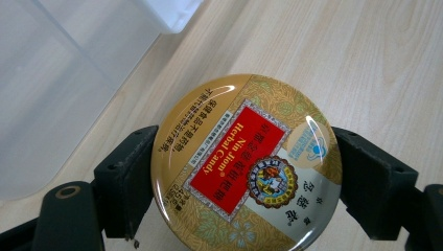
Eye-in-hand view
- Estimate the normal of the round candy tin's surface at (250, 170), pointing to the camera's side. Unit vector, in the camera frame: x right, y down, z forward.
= (0.00, -0.20, -0.98)
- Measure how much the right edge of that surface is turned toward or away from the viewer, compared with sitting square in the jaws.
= 0 degrees
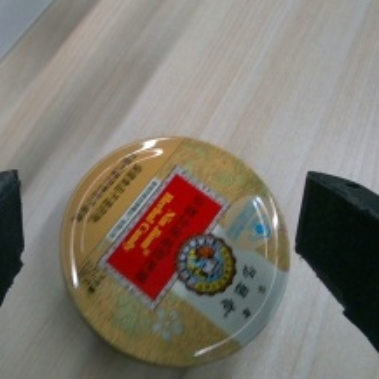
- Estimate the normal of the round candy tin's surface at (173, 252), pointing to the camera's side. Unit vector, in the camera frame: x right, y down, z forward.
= (0.15, -0.31, -0.94)
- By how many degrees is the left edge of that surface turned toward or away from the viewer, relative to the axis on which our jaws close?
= 0 degrees
